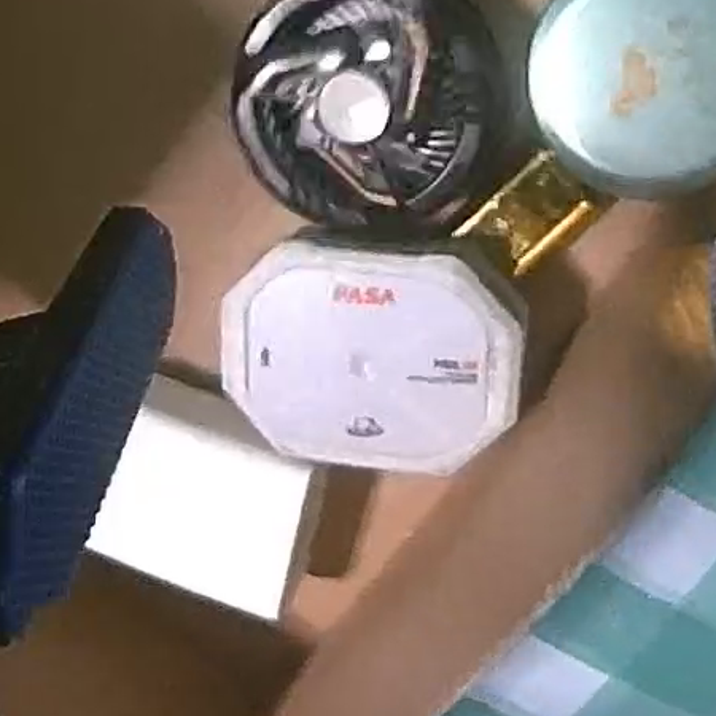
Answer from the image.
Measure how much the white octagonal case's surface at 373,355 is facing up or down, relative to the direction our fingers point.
19 deg up
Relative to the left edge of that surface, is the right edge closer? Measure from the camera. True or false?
true
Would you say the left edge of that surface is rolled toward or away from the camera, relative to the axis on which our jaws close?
away
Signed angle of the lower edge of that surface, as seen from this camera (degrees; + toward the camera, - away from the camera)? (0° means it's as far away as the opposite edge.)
-18
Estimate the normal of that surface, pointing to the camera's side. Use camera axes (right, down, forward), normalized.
(-0.30, 0.30, -0.91)
